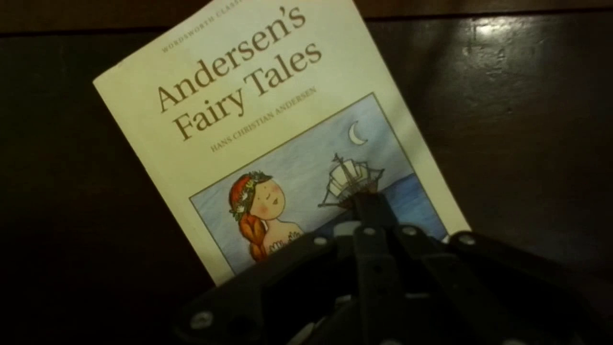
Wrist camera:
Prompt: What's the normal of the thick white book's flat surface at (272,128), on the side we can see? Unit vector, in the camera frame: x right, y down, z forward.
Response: [-0.07, 0.10, -0.99]

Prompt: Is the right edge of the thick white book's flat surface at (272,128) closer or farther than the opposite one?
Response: Closer

